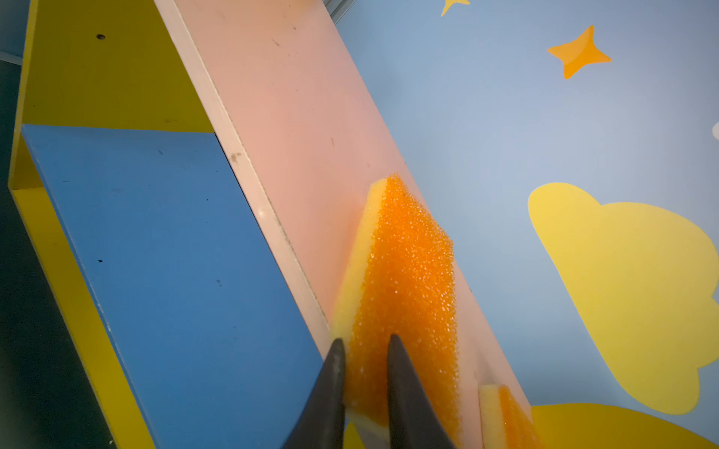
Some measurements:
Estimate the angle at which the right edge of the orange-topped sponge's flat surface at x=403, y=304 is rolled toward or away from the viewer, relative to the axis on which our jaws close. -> away by 44 deg
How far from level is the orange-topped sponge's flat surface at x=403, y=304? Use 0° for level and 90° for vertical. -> 4 deg
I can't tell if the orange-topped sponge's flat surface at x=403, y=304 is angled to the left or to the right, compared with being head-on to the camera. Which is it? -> right
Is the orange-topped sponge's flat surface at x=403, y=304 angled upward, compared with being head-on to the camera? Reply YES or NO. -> YES
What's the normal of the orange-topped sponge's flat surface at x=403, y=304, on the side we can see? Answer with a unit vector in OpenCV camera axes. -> (0.69, -0.41, -0.60)
